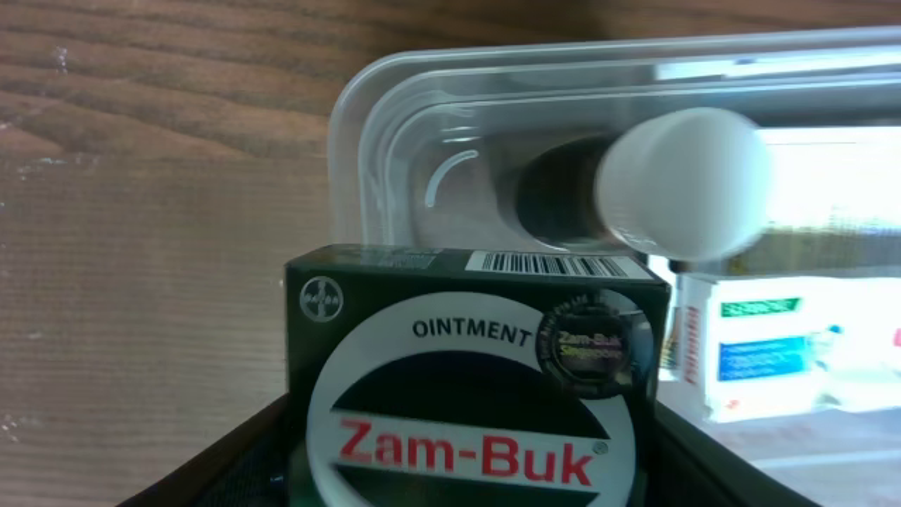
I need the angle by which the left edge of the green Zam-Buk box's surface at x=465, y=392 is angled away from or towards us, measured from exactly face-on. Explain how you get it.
Normal (right, down, forward): (-0.10, 0.14, -0.99)
Result: 5° away
